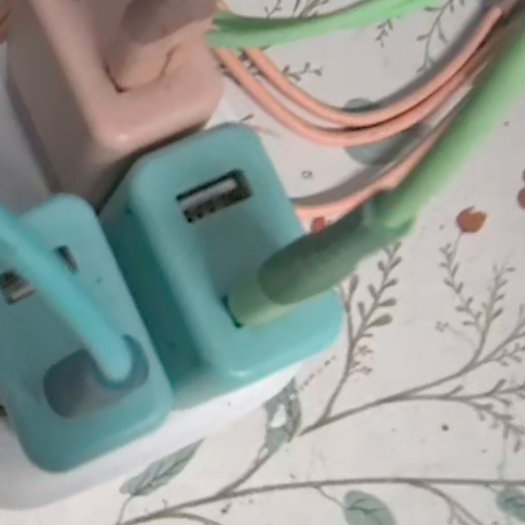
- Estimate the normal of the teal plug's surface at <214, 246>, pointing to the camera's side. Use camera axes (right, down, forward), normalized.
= [0.40, -0.26, -0.88]
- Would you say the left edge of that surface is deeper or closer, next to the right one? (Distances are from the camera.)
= closer
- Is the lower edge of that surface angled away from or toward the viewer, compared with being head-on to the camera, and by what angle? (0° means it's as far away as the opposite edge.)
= 17° toward
